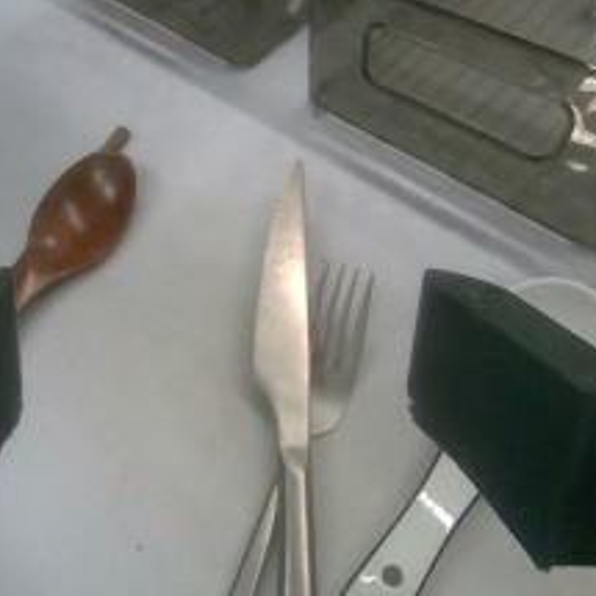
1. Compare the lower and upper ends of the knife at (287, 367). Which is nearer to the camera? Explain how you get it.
Ends: lower (298, 595); upper (277, 163)
Axis, upper to lower (right, down, forward): (0.05, 0.92, -0.40)
Result: The lower end.
